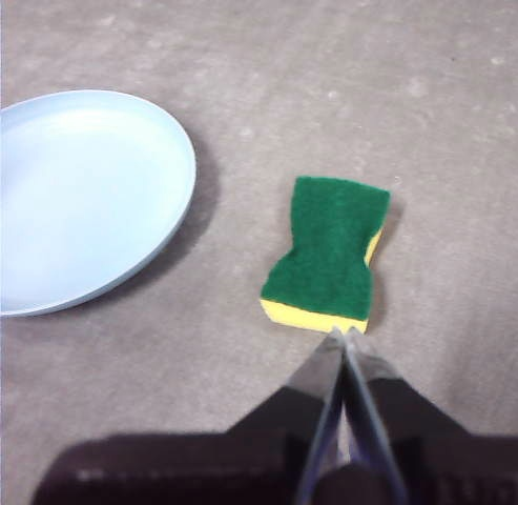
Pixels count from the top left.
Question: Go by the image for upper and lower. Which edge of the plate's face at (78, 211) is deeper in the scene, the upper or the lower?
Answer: Upper.

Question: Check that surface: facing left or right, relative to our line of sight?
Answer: Left.

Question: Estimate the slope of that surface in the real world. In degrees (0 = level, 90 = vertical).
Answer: 2 deg.

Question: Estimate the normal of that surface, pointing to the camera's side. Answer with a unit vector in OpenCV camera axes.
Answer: (-0.13, -0.54, -0.83)

